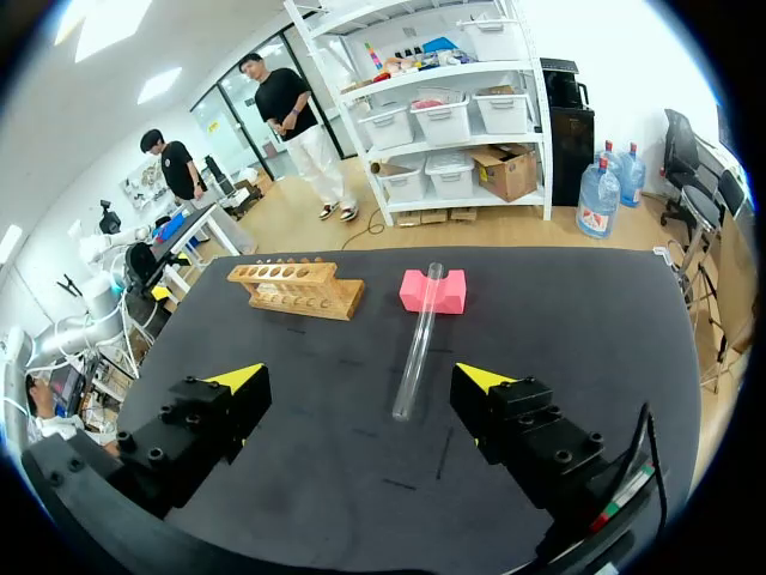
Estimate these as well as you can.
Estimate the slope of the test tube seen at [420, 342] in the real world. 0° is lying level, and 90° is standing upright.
10°
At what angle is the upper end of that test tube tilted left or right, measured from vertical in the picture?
right by 13°
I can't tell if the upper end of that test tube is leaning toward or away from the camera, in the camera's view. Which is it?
away
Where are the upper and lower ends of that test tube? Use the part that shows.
[436, 263] and [400, 421]
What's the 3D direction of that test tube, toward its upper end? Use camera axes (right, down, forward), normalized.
x=0.25, y=-0.87, z=0.42
